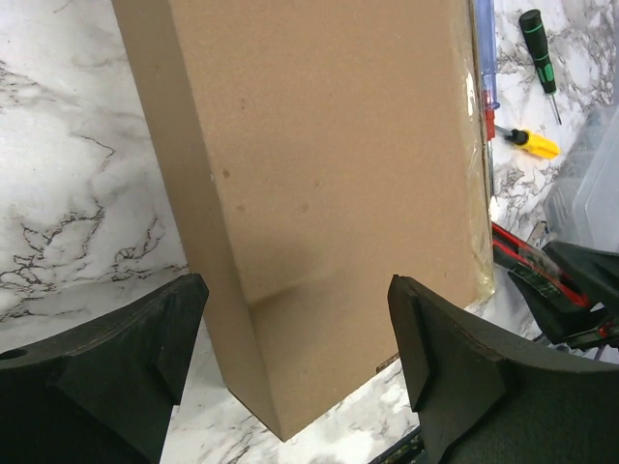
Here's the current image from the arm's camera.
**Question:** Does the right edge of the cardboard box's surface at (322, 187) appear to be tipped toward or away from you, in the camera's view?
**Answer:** Away.

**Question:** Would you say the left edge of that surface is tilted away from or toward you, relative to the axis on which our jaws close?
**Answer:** Toward.

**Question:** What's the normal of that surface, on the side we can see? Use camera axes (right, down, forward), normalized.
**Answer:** [0.59, 0.08, -0.80]

